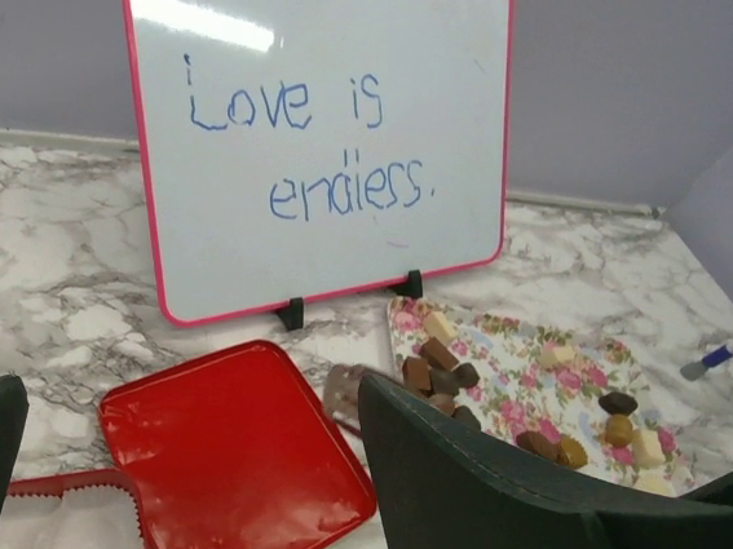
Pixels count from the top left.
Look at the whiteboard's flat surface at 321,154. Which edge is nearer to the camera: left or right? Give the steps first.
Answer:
Normal (right, down, forward): [0.61, 0.15, -0.78]
Result: left
